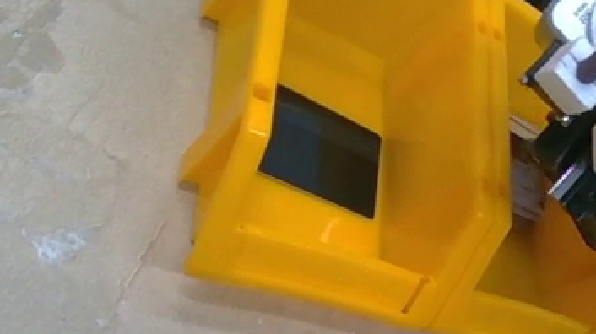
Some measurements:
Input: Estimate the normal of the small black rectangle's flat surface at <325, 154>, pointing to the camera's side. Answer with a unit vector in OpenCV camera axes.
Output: (0.47, -0.42, -0.78)
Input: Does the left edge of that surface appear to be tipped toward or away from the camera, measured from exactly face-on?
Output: toward
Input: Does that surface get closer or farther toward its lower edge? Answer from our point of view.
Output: closer
